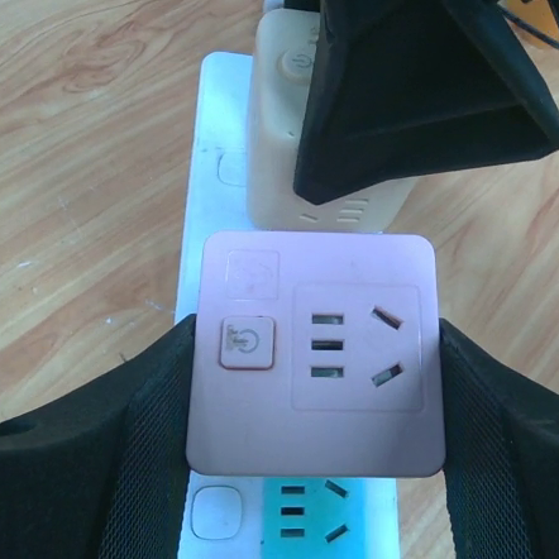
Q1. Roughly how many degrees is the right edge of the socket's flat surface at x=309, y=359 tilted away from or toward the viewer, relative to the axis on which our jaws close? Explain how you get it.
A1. Normal (right, down, forward): (-0.04, -0.27, -0.96)
Line between the fingertips: (1.00, 0.02, -0.09)
Result: 2 degrees away from the viewer

